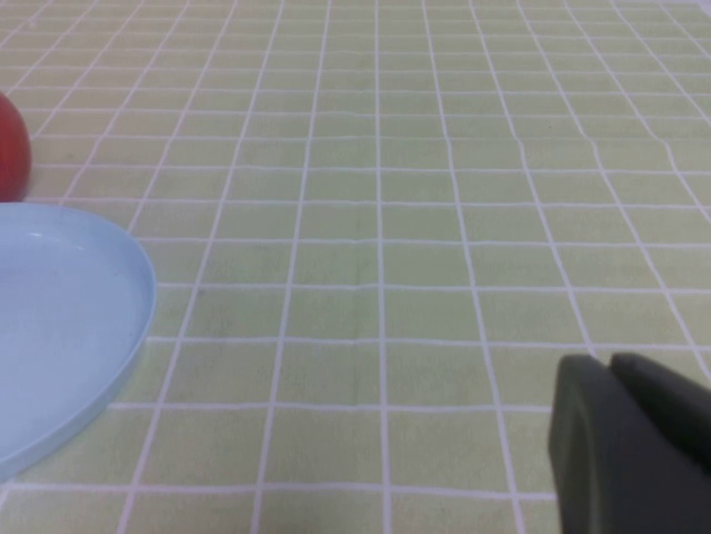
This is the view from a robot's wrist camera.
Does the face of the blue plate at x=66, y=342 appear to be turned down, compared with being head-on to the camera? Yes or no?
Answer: no
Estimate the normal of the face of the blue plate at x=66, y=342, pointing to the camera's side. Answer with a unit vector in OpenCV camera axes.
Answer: [-0.02, -0.74, -0.67]
